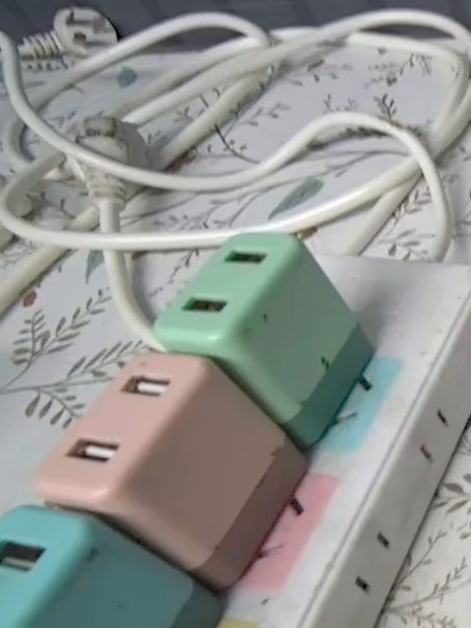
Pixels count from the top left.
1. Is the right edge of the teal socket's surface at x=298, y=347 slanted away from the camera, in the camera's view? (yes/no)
yes
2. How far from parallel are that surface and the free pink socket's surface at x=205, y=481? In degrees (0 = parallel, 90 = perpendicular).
2°
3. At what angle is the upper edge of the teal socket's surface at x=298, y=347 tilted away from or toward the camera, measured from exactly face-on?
toward by 8°
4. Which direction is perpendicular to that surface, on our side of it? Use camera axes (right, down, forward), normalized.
[0.68, 0.08, -0.73]
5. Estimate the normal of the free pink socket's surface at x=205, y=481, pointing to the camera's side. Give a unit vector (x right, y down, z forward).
[0.67, 0.06, -0.74]
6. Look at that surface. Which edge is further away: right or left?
right
